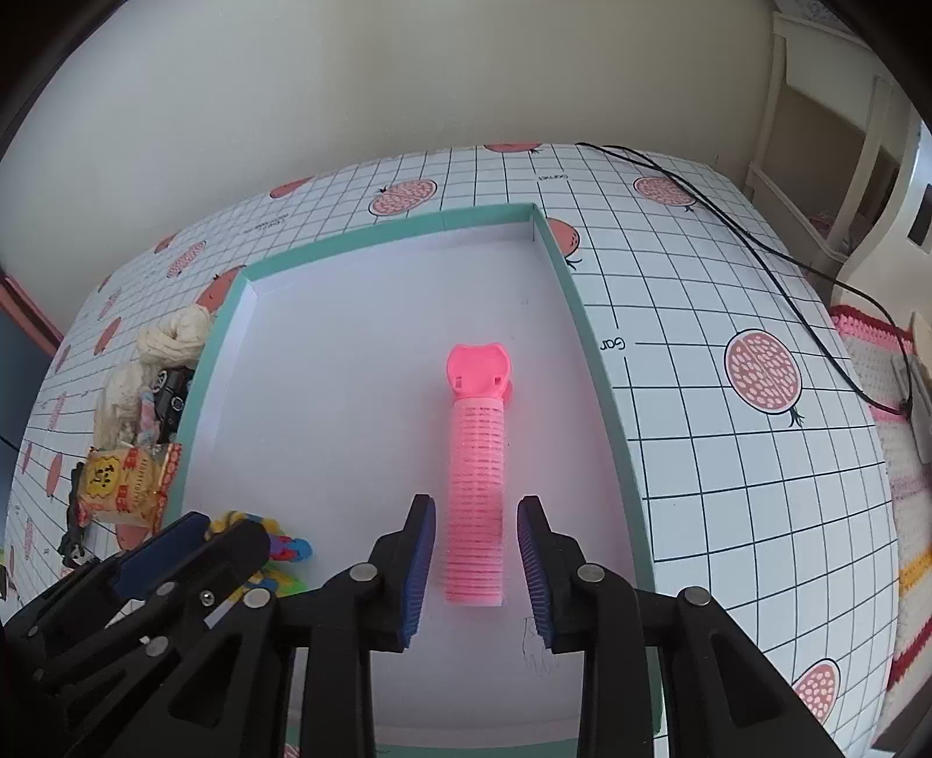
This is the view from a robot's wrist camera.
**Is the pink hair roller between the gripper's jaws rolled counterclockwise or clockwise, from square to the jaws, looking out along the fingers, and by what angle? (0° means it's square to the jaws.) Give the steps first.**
Ends: upper column 480, row 343; lower column 474, row 605
Axis, lower to upper (right, down, forward): (0.03, -0.90, 0.43)
Fingers: (0.02, -0.17, 0.99)
Result: 2 deg clockwise

